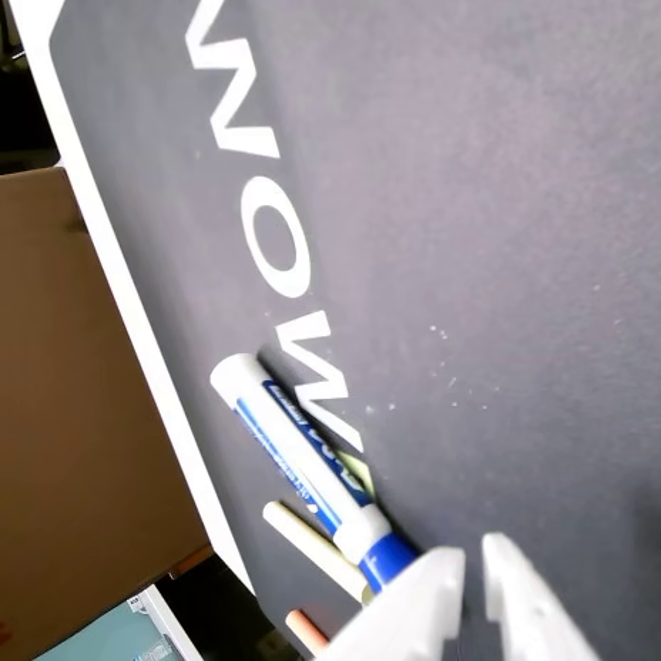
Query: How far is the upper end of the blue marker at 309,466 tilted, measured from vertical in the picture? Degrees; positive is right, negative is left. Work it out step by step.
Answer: Ends: upper 224,359; lower 396,576
Result: -39
